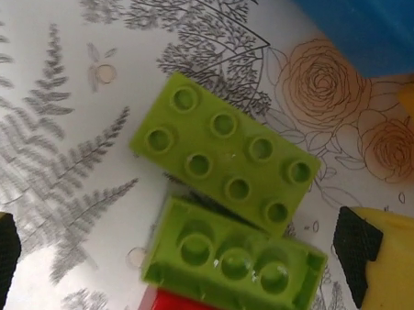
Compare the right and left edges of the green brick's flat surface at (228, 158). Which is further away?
The right edge.
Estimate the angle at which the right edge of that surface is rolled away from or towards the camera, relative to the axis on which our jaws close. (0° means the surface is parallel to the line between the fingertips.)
7° away from the camera.
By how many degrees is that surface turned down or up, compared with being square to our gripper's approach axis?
27° up.
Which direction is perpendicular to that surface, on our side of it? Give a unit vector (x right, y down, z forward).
[0.20, 0.13, -0.97]
